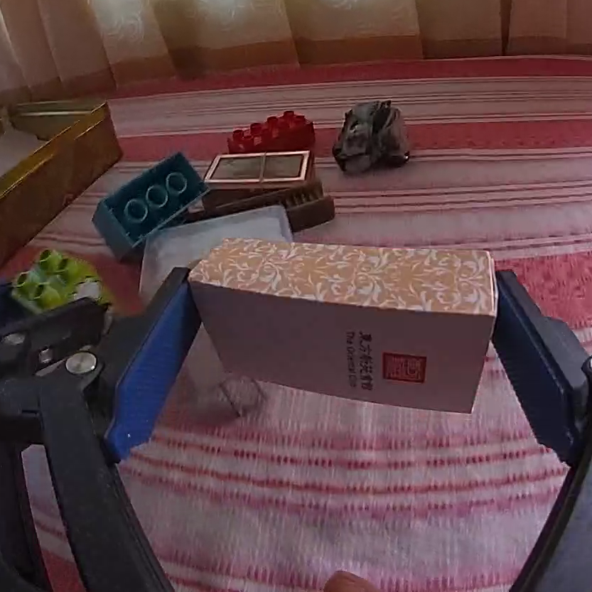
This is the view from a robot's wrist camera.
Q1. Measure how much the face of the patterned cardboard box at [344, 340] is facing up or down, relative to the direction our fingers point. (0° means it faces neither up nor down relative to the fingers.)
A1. Down by 8 degrees.

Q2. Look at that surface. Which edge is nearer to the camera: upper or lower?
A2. Upper.

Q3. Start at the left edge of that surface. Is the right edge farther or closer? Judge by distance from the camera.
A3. Closer.

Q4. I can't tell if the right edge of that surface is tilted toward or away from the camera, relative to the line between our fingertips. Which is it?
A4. Toward.

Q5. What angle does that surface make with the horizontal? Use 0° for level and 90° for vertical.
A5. 83 degrees.

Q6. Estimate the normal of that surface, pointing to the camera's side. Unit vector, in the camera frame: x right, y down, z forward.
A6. (-0.32, 0.63, -0.71)

